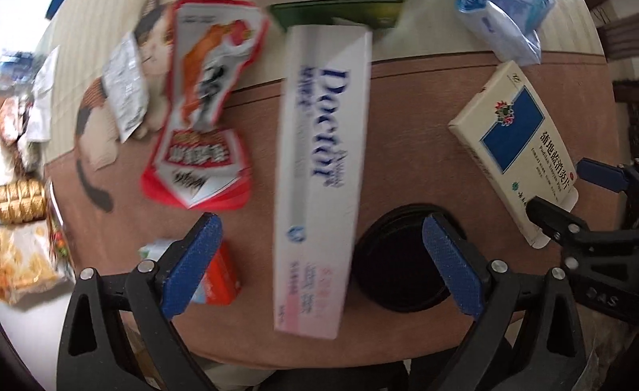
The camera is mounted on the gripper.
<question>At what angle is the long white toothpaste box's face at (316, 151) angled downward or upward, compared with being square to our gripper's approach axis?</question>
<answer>up by 14°</answer>
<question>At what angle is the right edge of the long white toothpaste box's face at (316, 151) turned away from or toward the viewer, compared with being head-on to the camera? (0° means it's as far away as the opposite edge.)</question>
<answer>toward by 7°</answer>
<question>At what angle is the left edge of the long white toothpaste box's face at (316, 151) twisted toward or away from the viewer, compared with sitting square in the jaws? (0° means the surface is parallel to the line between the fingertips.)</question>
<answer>away by 7°</answer>
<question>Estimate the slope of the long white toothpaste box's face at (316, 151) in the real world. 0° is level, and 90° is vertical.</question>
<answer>2°</answer>
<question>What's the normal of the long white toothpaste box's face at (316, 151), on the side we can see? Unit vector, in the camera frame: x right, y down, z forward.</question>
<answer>[-0.11, 0.23, -0.97]</answer>
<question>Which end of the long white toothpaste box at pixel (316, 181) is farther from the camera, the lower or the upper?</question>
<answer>lower</answer>
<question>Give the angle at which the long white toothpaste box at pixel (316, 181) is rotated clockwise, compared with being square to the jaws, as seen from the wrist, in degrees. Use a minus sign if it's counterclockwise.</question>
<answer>4</answer>
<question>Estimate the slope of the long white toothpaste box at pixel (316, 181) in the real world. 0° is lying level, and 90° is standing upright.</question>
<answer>1°</answer>
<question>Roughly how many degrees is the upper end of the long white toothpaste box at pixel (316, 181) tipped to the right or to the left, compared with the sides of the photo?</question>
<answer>right by 4°</answer>
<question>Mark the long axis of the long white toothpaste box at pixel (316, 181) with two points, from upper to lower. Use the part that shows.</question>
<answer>(328, 23) and (306, 337)</answer>
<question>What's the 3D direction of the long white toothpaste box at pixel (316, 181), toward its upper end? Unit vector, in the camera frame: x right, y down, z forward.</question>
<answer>[0.07, -0.96, -0.25]</answer>
